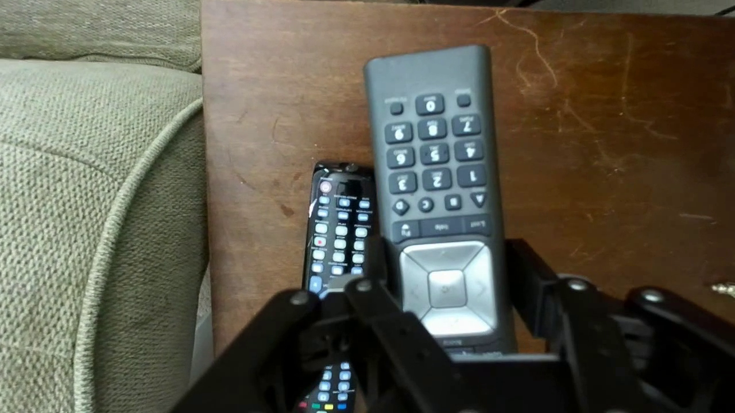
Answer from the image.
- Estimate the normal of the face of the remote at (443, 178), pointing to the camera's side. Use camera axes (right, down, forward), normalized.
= x=-0.10, y=-0.03, z=-0.99
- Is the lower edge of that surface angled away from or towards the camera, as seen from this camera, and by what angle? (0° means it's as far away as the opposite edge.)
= 5 degrees towards the camera
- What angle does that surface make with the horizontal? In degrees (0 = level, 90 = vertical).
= 13 degrees
